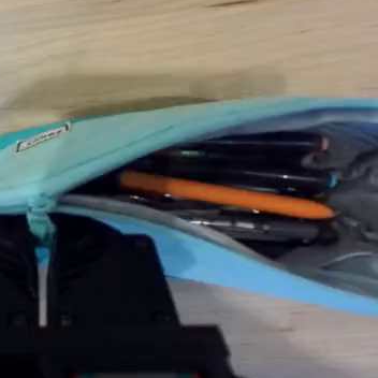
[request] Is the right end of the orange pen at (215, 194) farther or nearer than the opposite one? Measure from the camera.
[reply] farther
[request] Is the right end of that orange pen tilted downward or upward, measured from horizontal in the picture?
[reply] down
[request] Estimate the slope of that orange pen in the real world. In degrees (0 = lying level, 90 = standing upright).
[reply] 1°
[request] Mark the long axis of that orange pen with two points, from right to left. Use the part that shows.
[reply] (333, 213) and (119, 178)
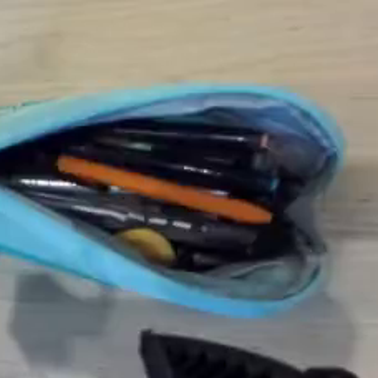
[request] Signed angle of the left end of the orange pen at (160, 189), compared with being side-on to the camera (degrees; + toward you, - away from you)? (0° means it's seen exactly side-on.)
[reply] -3
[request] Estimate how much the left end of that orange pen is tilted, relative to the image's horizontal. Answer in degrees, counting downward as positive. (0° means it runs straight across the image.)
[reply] -15
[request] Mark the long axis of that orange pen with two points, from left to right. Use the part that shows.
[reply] (56, 161) and (271, 219)
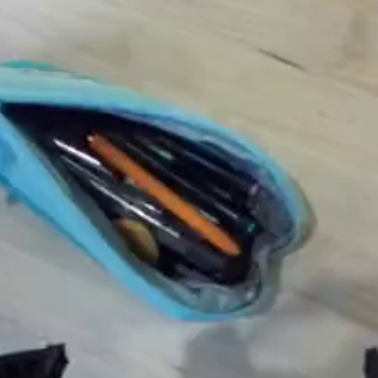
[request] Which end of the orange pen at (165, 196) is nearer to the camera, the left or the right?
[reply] right
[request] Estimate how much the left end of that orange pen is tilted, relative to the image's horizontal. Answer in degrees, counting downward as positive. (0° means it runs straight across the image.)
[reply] -38
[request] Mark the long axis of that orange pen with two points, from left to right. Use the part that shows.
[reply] (88, 136) and (239, 254)
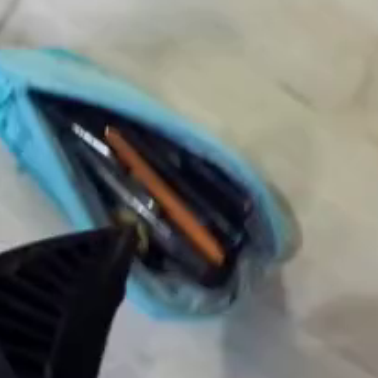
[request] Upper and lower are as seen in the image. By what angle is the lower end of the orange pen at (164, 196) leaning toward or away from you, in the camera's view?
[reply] toward by 13°
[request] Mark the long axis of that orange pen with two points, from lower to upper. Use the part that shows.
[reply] (223, 263) and (105, 129)
